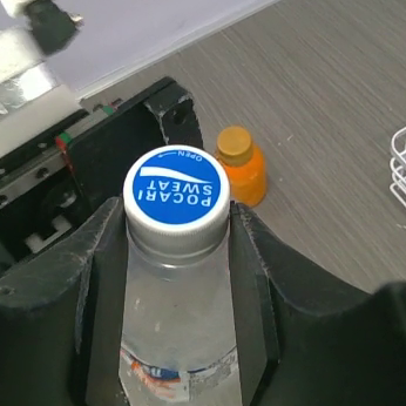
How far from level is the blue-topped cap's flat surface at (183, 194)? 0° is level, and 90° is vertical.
8°.
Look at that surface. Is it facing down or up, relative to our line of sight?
Up.
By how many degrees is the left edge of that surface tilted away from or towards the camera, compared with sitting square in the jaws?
Away from the camera by 2°.
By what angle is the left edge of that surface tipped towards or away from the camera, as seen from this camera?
Away from the camera by 2°.
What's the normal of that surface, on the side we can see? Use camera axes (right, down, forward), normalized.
(0.00, -0.46, -0.89)
